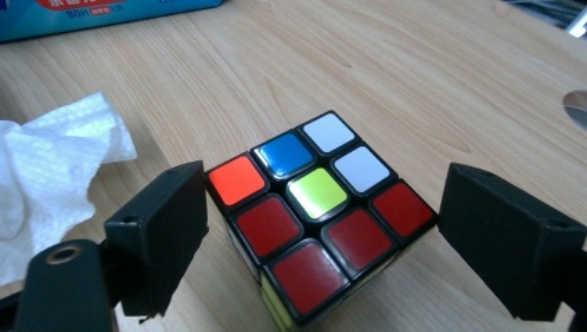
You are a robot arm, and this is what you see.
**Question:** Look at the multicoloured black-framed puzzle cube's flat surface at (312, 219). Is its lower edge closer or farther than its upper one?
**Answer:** closer

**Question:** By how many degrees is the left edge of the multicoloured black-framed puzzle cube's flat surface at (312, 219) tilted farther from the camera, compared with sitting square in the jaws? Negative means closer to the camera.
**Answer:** -2

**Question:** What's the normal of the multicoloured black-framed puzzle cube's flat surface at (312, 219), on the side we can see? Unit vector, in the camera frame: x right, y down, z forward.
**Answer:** x=0.05, y=-0.51, z=-0.86

